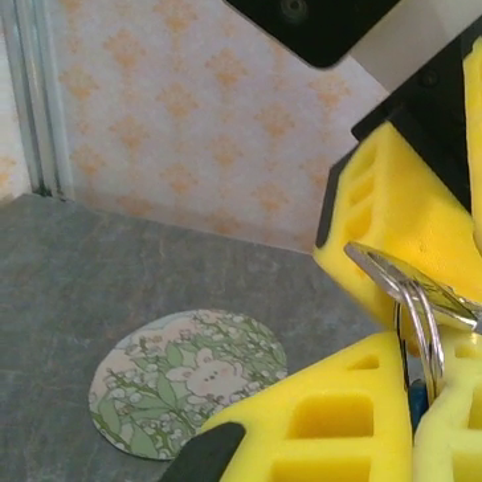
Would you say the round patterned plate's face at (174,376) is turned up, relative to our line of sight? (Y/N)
Y
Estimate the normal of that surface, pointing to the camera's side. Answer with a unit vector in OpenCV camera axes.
[0.01, -0.81, -0.58]
